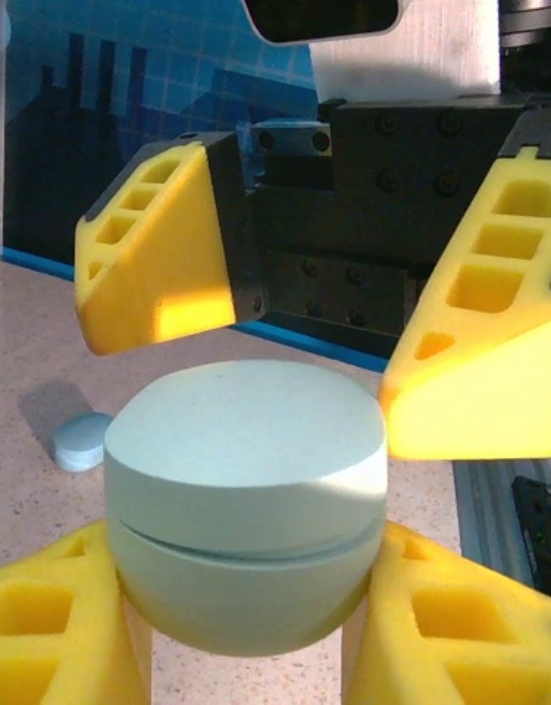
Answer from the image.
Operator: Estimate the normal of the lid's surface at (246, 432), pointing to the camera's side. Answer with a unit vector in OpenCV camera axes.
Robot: (0.01, -0.94, -0.34)
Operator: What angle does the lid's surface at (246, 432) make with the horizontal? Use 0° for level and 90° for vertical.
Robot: 14 deg
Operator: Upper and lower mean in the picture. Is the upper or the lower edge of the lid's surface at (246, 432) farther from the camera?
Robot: Upper
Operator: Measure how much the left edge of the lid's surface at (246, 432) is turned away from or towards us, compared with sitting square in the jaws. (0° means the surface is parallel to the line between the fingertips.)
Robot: 0 deg
